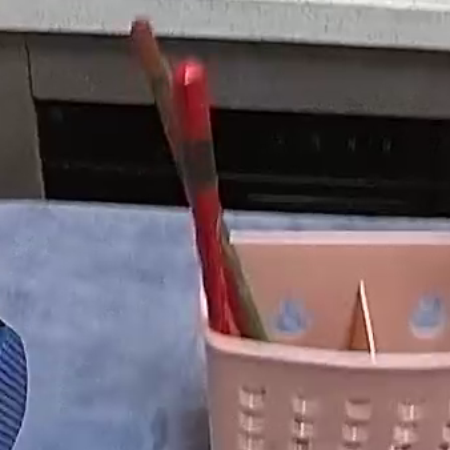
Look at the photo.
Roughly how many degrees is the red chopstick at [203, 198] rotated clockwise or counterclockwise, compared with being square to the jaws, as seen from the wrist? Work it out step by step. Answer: Ends: lower [221, 336]; upper [186, 59]
Axis, upper to lower (right, down, forward): (0.07, 0.69, 0.72)
Fingers: (0.01, -0.40, 0.92)
Result: 5° counterclockwise
